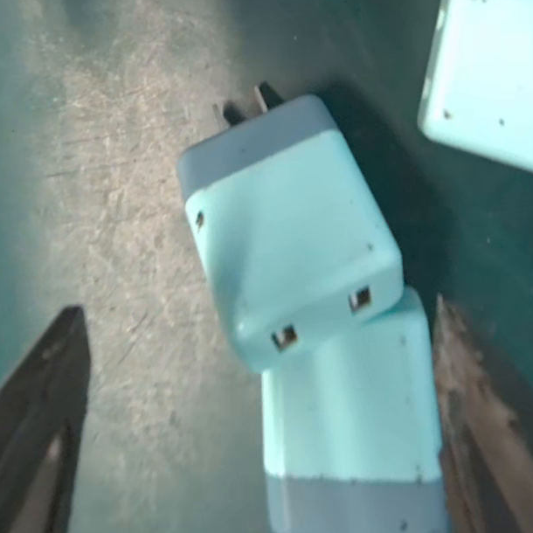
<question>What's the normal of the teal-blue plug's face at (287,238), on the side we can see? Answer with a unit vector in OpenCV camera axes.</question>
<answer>x=-0.18, y=-0.21, z=-0.96</answer>
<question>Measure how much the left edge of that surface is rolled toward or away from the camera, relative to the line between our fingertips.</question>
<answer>12 deg away from the camera</answer>
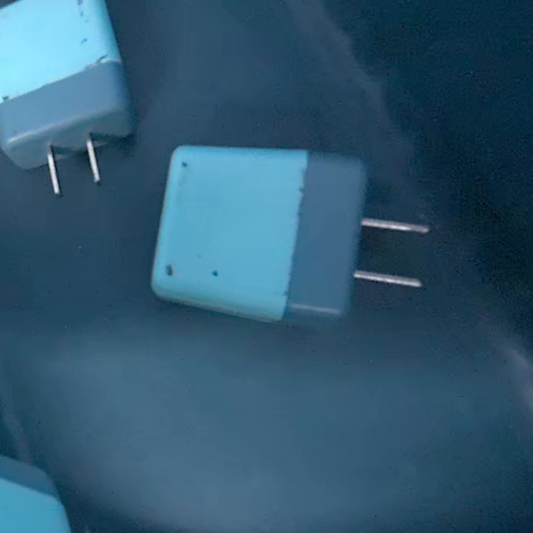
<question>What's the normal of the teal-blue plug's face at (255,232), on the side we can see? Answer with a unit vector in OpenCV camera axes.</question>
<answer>x=0.12, y=-0.14, z=-0.98</answer>
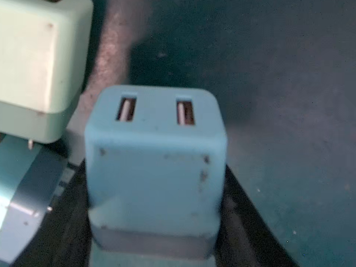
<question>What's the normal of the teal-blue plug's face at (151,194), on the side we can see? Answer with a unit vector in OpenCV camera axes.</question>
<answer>x=0.08, y=0.54, z=-0.84</answer>
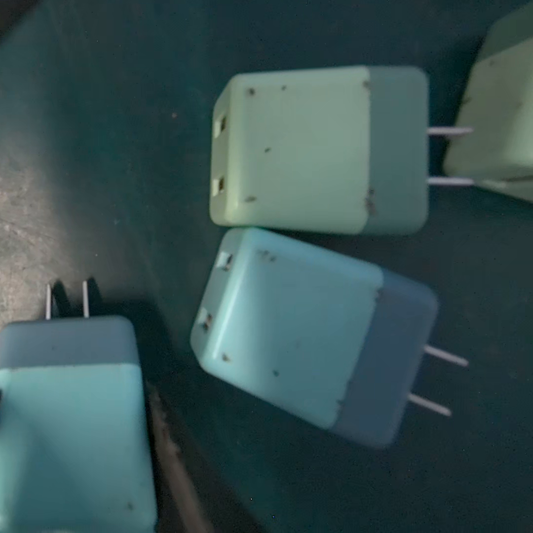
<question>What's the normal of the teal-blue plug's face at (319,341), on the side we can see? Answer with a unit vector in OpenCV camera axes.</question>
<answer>x=0.34, y=0.03, z=-0.94</answer>
